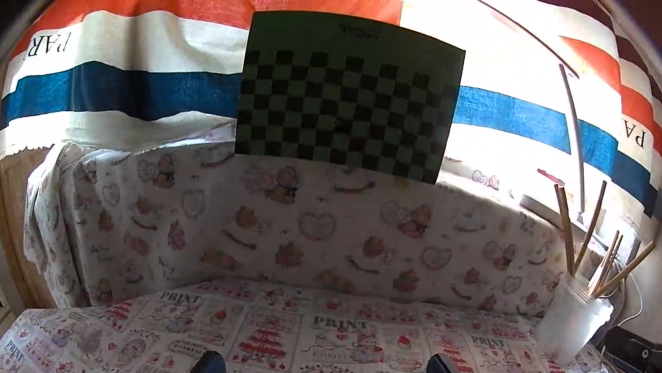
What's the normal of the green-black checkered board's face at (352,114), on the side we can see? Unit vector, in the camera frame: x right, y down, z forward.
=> (-0.01, 0.28, -0.96)
